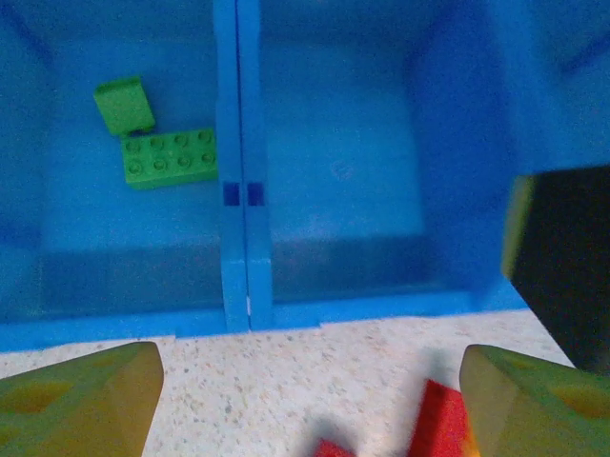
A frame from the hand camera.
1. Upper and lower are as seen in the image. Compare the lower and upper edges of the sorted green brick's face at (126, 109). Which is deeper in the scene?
Lower.
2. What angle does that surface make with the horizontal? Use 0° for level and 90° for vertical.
49°.
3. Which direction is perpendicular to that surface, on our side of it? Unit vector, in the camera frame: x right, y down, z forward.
[0.29, 0.63, -0.72]
